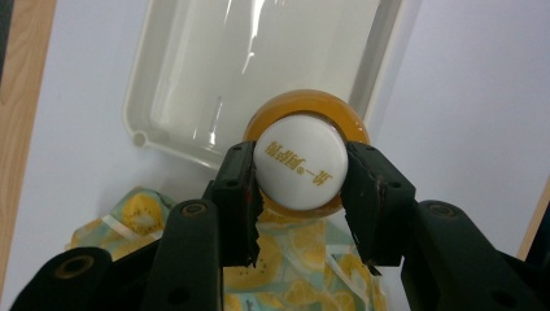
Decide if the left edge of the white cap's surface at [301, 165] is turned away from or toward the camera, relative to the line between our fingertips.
away from the camera
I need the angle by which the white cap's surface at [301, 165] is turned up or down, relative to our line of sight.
down by 4 degrees
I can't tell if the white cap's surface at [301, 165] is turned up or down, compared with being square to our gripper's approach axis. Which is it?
up
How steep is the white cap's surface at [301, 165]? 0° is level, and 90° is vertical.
3 degrees
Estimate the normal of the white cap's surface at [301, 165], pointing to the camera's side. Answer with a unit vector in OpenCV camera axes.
x=-0.14, y=0.04, z=-0.99
